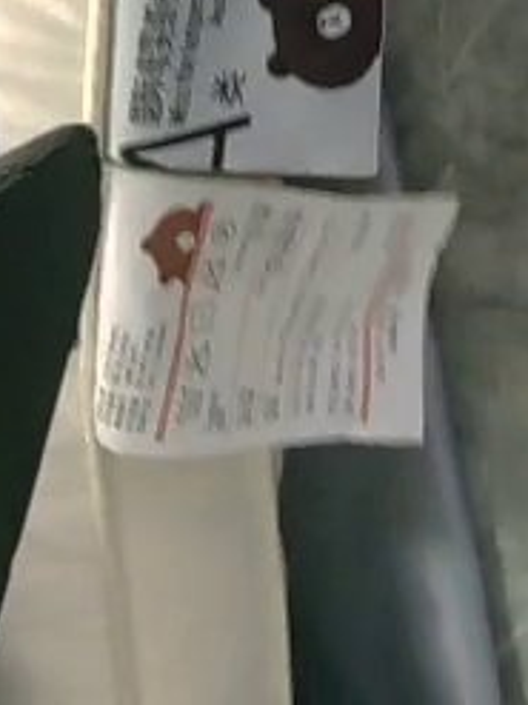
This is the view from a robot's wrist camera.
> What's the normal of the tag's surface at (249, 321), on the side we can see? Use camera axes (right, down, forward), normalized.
(0.48, 0.43, -0.76)
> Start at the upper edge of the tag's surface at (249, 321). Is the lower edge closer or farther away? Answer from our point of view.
Farther away.
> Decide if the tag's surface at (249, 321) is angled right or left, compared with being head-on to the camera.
Right.
